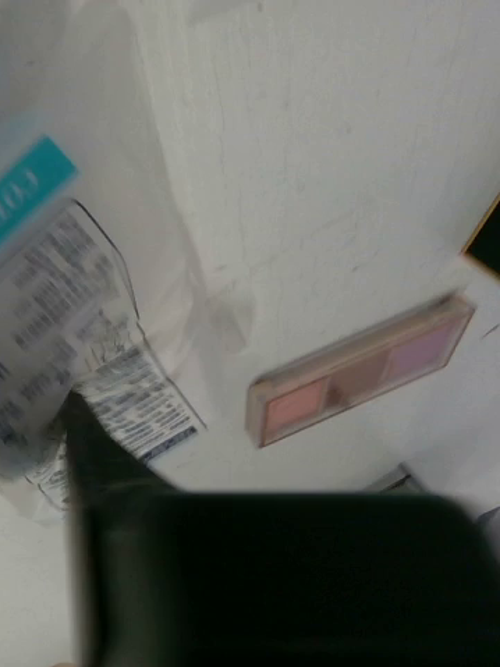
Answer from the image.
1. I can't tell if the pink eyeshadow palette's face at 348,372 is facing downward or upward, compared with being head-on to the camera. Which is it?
down
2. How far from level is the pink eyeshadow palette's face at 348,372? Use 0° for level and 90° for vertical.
3 degrees
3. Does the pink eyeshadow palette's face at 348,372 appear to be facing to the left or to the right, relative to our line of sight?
right
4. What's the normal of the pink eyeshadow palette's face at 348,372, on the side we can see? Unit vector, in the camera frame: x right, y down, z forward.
x=0.51, y=0.65, z=-0.56
